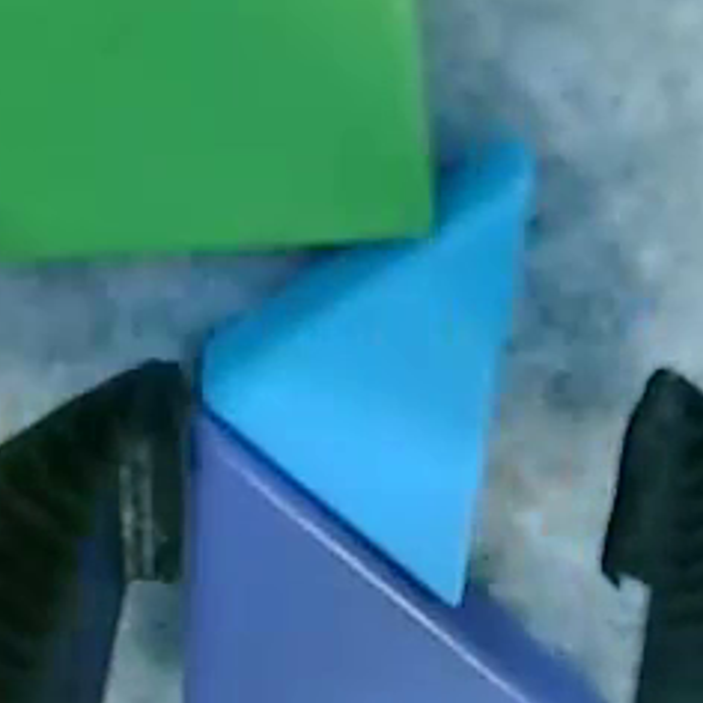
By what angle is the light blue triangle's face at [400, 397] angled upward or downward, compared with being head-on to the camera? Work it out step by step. Normal (right, down, forward): [0.07, 0.64, -0.77]
Result: 42° downward
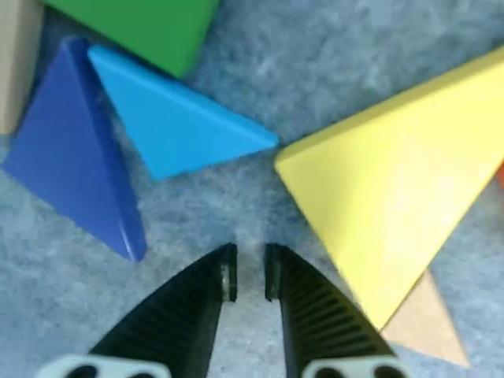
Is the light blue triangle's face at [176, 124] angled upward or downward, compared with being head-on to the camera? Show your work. Normal (right, down, forward): [-0.17, 0.57, -0.80]
Result: downward
